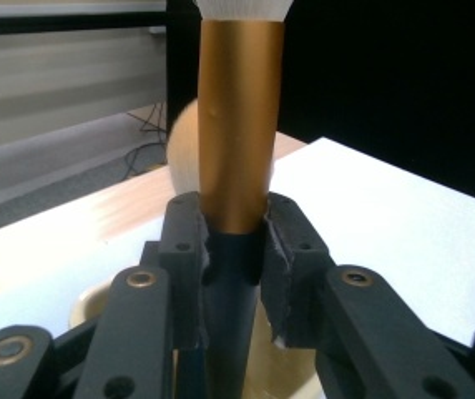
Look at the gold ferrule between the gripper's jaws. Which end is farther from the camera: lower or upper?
The lower end

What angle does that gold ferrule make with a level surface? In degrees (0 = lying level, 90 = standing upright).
76 degrees

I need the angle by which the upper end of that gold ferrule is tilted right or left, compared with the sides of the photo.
Right by 4 degrees

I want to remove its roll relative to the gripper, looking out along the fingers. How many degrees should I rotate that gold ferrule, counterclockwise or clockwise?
Turn it counterclockwise by 2 degrees

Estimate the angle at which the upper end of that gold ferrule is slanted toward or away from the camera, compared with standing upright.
Away from the camera by 14 degrees

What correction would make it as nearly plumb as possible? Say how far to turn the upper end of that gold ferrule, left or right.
Turn it right by 3 degrees

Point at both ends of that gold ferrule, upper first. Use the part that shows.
(x=244, y=20) and (x=230, y=232)

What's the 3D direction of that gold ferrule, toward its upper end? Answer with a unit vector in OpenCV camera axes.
[0.07, -0.94, -0.34]

